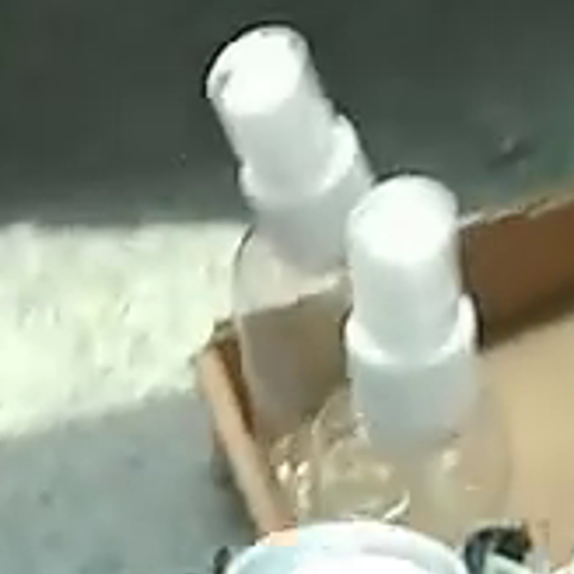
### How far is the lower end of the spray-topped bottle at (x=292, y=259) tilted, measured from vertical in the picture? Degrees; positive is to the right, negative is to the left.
0

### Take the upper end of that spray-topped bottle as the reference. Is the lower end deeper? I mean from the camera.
yep

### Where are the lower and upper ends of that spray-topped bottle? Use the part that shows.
(x=290, y=488) and (x=294, y=25)

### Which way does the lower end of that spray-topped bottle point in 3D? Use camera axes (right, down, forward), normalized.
(0.00, 0.68, 0.73)

